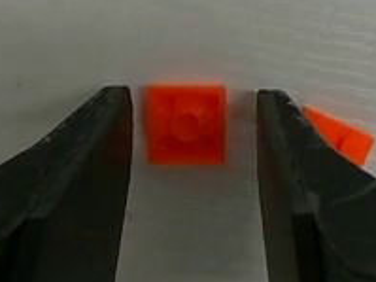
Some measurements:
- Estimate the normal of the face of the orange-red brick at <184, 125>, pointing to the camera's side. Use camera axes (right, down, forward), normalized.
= [-0.03, 0.20, -0.98]
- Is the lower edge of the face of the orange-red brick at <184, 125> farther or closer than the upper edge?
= farther
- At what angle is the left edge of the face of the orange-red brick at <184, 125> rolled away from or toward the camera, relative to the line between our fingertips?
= 2° toward
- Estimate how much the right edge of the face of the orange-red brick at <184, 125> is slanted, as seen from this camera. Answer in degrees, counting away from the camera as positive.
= -2
